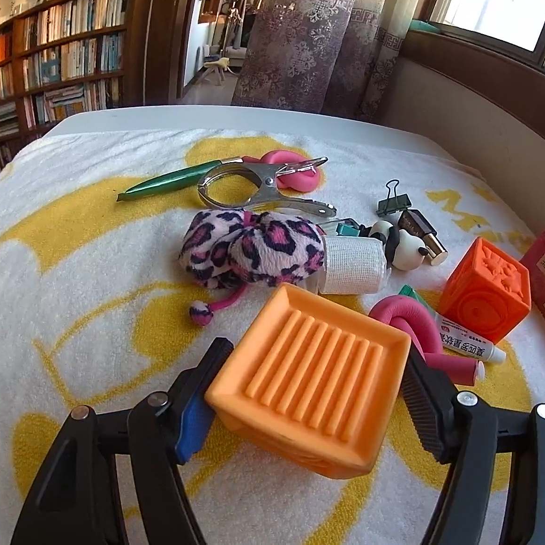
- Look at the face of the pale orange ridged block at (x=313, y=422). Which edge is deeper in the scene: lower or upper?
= the upper edge
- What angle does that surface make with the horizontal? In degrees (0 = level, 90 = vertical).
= 5°
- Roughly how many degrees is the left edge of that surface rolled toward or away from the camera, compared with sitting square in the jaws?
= 7° toward the camera
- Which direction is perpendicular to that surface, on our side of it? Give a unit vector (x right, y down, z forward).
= x=0.03, y=-0.70, z=-0.72
